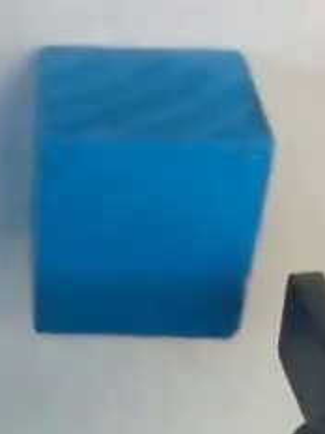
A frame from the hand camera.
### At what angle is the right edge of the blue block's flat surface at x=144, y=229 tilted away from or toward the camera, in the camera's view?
Away by 4 deg

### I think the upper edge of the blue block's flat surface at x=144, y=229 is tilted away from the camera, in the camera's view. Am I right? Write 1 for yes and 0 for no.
0

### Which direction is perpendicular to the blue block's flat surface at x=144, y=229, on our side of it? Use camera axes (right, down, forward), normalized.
[0.08, 0.48, -0.87]

